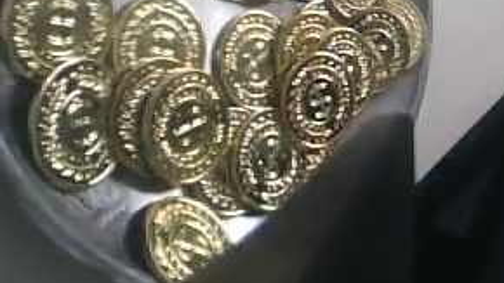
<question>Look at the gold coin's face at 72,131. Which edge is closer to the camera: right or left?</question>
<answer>left</answer>
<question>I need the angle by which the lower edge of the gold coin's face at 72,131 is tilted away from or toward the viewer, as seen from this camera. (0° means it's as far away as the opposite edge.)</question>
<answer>toward by 5°</answer>
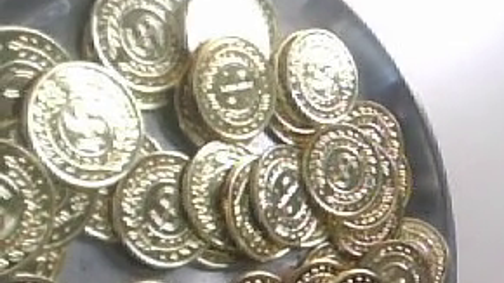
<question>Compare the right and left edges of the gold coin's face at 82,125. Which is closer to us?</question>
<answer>left</answer>
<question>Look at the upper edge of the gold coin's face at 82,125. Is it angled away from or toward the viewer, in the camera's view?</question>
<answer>away</answer>
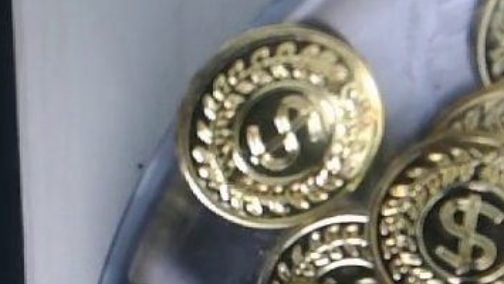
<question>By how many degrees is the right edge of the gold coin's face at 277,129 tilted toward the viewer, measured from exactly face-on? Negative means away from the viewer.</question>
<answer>-9</answer>
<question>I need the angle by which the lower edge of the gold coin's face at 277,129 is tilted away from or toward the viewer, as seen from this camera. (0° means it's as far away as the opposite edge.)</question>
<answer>away by 17°</answer>
